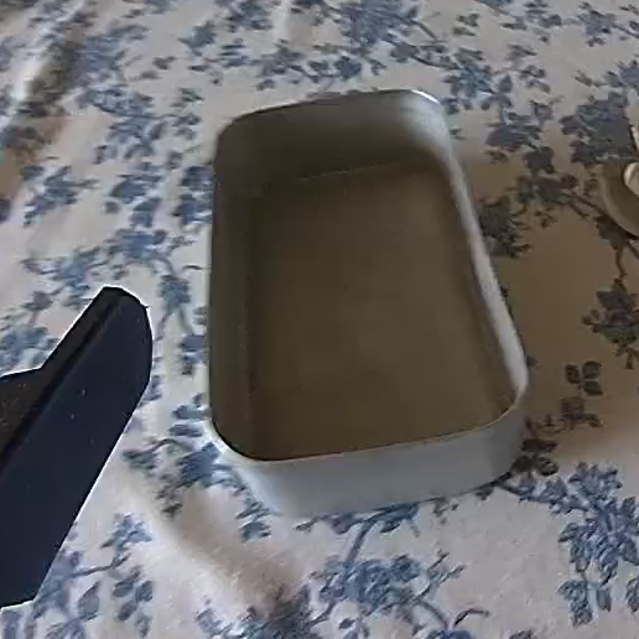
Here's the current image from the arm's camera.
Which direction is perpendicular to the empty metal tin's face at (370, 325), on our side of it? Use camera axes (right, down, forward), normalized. x=-0.16, y=-0.58, z=-0.80
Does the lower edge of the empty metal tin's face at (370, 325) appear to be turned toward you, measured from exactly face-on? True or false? true
